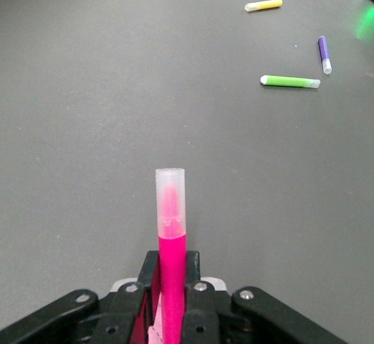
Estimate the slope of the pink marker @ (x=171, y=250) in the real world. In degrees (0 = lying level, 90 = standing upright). 35 deg
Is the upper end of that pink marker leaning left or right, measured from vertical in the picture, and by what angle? 1 deg left
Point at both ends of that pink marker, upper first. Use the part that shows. (x=171, y=168) and (x=173, y=343)
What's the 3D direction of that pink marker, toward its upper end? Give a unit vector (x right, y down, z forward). x=-0.01, y=-1.00, z=-0.07
